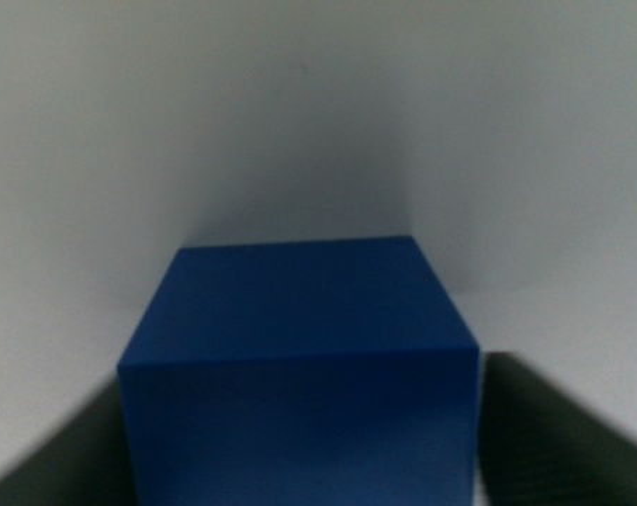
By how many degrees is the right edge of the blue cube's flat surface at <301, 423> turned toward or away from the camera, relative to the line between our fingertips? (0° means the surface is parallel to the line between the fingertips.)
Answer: away by 2°
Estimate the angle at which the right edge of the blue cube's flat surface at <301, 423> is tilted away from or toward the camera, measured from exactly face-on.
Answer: away by 4°
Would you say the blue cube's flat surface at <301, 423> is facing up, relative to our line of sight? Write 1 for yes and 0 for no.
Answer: 0
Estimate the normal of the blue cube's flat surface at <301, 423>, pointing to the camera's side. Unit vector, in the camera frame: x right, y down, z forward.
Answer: (0.08, 0.30, -0.95)
